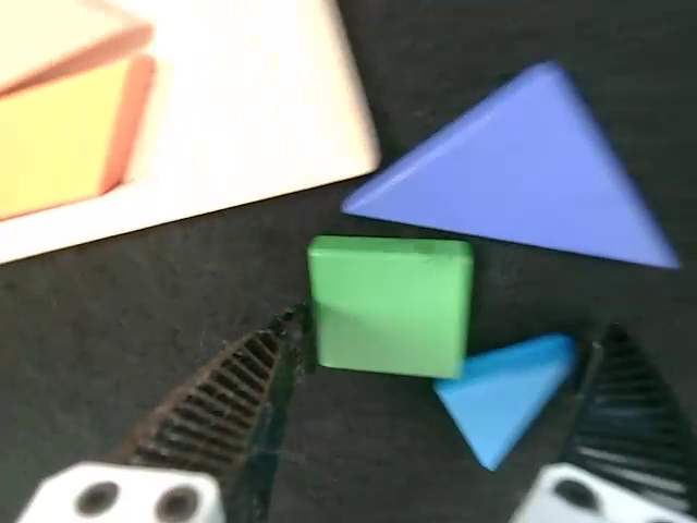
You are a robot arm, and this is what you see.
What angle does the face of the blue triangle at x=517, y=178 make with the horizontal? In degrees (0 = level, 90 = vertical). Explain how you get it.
Normal (right, down, forward): [-0.10, 0.50, -0.86]
Up: [-0.10, 0.52, -0.85]
Result: 1 deg.
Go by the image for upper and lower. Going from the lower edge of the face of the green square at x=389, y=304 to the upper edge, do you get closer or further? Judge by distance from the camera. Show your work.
Normal (right, down, forward): [-0.13, 0.50, -0.86]
Result: Closer.
